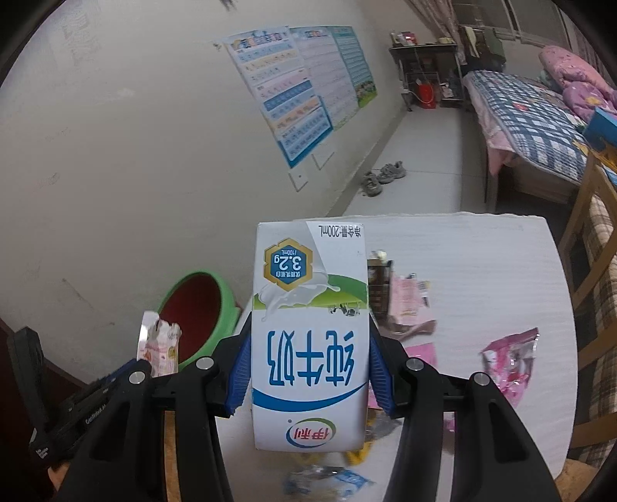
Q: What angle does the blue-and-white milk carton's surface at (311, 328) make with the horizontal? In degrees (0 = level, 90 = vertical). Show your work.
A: Normal (right, down, forward): [0.00, -0.33, -0.94]
Up: [-0.36, -0.66, -0.66]
Result: 33°
